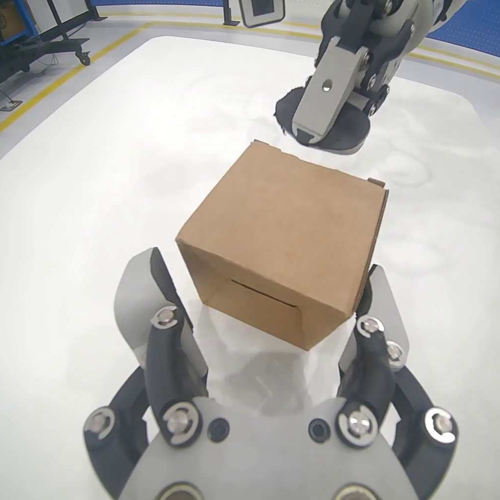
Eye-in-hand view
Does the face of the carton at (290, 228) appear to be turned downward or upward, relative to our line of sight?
Up
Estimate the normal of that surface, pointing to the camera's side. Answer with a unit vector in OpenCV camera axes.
(0.00, -0.56, -0.83)
